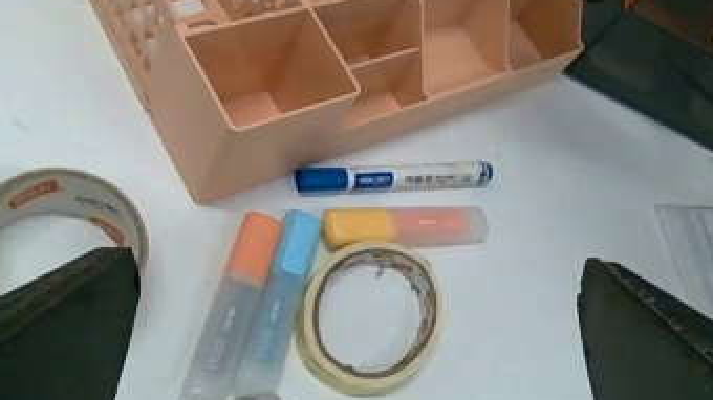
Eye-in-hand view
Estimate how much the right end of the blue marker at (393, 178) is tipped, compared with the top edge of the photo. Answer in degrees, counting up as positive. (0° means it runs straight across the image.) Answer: 2
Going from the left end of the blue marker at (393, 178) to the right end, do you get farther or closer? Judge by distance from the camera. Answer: farther
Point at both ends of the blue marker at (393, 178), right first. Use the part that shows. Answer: (492, 174) and (294, 182)
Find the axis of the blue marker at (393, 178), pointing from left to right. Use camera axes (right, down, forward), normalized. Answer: x=0.88, y=-0.05, z=0.47
